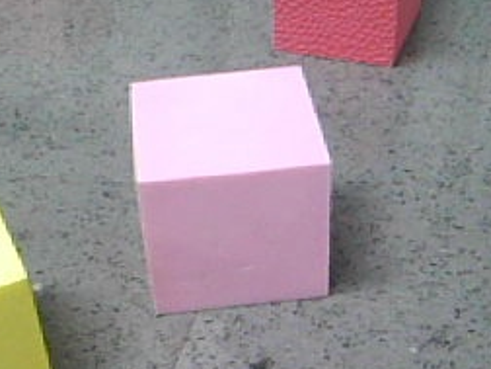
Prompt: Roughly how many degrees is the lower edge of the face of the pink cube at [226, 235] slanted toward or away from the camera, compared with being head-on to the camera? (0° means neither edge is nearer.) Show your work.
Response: Normal (right, down, forward): (0.13, 0.61, -0.78)
Result: Away by 41 degrees.

